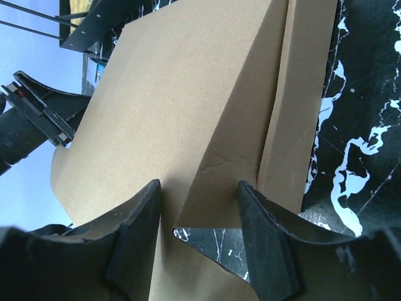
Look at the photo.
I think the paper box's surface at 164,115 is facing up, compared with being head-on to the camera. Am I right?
yep
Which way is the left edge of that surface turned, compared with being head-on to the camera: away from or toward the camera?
away from the camera
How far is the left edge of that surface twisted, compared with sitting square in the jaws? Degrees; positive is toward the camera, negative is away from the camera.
-42
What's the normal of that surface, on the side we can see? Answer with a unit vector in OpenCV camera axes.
(-0.68, -0.32, -0.66)
